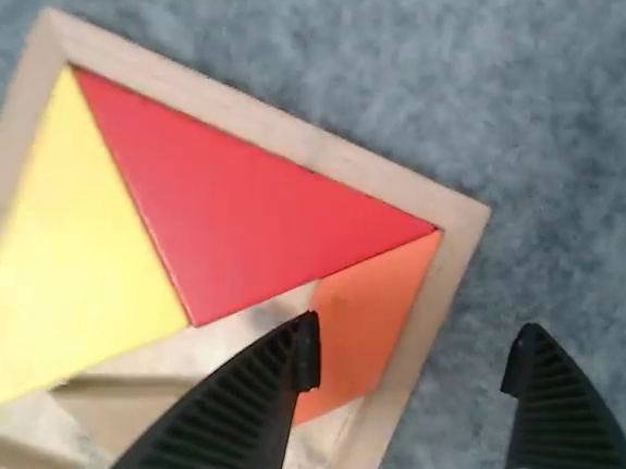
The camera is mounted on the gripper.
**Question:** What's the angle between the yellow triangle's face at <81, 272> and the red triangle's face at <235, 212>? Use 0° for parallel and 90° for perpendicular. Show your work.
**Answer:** Normal (right, down, forward): x=-0.03, y=0.05, z=-1.00
Other normal: x=0.02, y=0.01, z=-1.00
Result: 3 degrees

